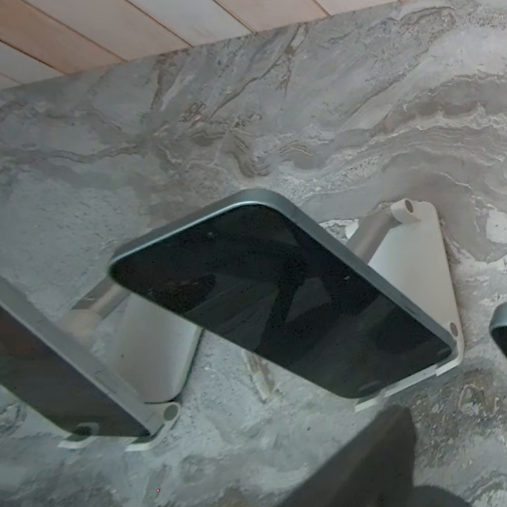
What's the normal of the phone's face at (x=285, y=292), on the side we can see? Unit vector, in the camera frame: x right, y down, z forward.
(-0.19, 0.74, -0.64)
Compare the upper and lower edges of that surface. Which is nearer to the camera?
Upper
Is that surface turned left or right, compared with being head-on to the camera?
Left
